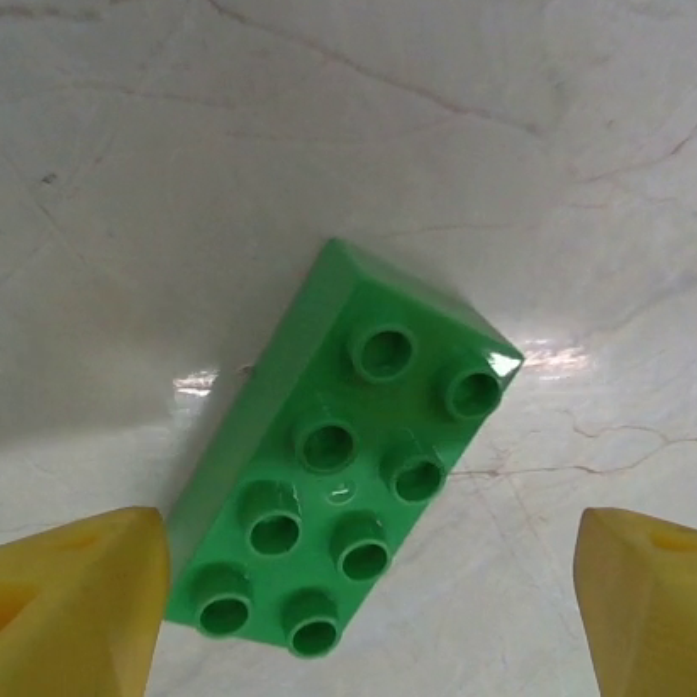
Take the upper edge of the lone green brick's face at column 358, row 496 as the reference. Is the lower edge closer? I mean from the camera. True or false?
false

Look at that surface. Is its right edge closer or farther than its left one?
farther

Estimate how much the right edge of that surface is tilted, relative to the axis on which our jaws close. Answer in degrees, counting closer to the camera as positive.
-12

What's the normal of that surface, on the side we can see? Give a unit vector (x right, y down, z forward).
x=0.18, y=0.42, z=-0.89

